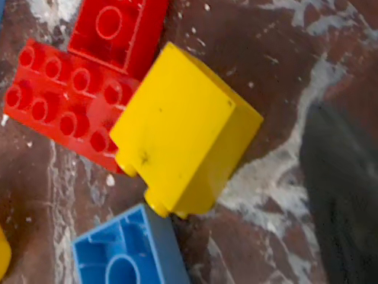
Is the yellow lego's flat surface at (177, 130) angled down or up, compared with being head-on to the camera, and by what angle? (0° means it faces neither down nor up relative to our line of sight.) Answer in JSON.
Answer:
{"direction": "up", "degrees": 7}
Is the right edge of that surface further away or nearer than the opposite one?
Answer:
Nearer
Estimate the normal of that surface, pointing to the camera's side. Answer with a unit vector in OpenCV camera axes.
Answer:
[-0.39, -0.10, -0.92]
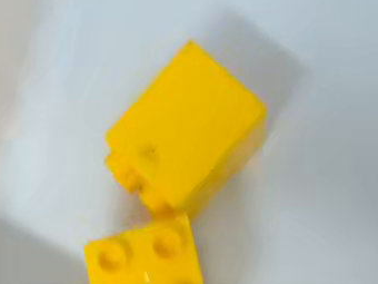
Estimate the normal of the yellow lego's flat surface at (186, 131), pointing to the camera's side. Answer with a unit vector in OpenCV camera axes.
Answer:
[-0.07, -0.25, -0.97]
